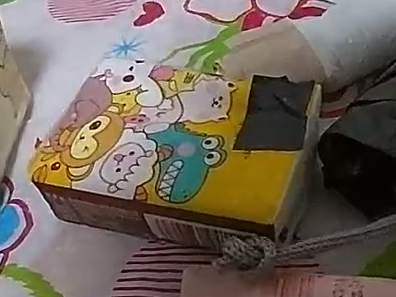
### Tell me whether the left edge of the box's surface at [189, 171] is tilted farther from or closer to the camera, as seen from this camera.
farther

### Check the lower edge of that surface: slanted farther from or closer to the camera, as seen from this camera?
closer

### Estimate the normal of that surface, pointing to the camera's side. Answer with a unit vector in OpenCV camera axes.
(-0.19, -0.68, -0.70)

